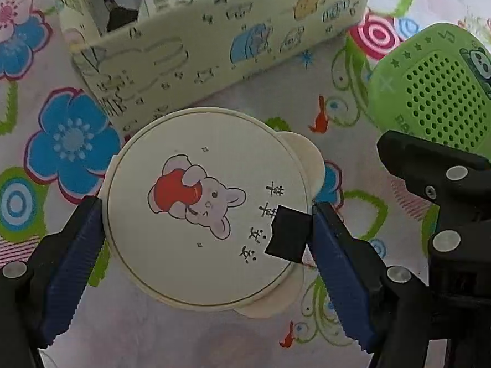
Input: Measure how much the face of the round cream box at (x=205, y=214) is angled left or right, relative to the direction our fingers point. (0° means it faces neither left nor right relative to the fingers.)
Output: 1° left
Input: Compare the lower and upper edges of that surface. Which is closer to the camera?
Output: The lower edge
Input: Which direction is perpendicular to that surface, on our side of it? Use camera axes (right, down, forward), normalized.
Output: x=0.11, y=-0.23, z=-0.97
